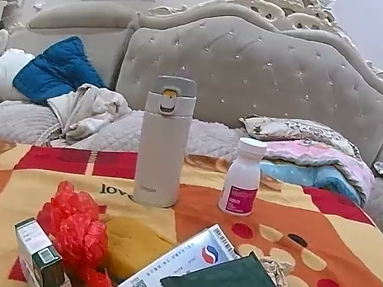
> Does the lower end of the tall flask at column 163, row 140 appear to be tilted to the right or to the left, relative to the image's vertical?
left
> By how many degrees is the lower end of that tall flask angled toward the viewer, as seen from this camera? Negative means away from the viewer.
-17
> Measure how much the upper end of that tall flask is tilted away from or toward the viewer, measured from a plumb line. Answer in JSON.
{"direction": "toward", "degrees": 1}
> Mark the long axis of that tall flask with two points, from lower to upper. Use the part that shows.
column 152, row 206 and column 177, row 75
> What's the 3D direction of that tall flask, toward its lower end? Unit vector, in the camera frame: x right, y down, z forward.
x=-0.19, y=0.94, z=0.27
